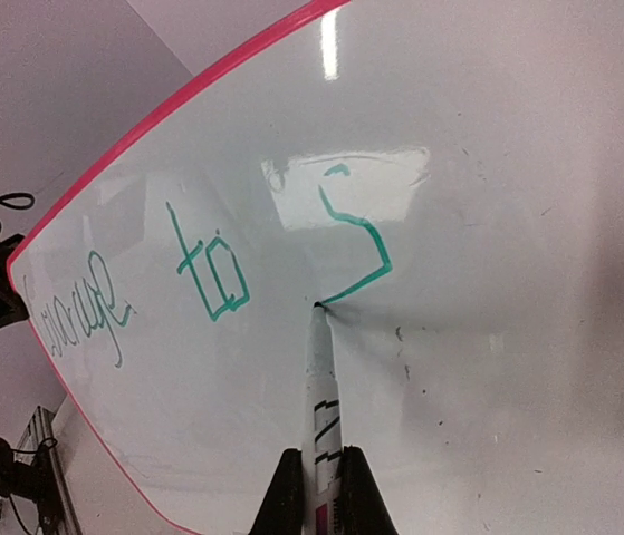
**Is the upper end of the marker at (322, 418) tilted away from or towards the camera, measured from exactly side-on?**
Away

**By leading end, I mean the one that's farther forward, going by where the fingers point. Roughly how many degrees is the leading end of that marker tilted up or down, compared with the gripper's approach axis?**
Up by 3°

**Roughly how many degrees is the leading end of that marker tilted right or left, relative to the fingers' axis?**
Left by 1°

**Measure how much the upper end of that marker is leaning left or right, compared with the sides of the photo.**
Left by 1°

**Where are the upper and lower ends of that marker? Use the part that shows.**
(320, 302) and (324, 534)

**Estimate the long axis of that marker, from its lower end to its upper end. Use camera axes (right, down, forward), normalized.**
(0.01, -0.49, 0.87)

